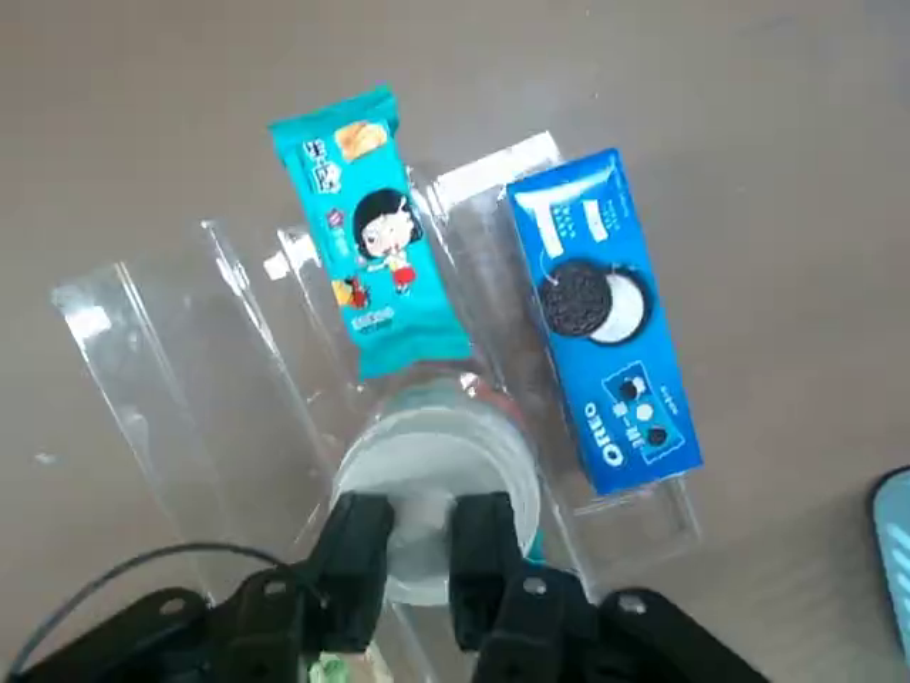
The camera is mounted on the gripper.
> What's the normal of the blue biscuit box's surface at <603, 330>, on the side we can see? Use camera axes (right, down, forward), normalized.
x=-0.03, y=0.13, z=-0.99
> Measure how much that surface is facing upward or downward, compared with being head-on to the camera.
down by 7°
